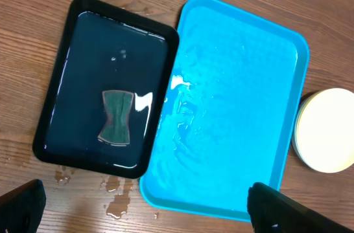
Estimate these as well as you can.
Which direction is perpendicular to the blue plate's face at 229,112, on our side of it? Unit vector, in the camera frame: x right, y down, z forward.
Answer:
[0.35, 0.02, -0.94]
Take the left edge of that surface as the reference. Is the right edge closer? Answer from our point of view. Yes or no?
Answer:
No.
